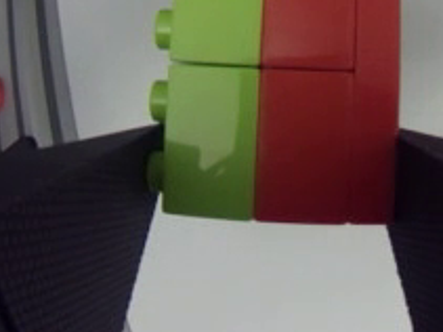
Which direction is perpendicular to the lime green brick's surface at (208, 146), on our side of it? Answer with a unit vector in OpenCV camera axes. [-0.15, 0.14, -0.98]
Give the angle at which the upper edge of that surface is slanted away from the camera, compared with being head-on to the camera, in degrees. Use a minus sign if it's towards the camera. -6
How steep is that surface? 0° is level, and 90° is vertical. 29 deg
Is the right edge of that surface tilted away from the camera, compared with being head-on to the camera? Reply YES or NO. NO
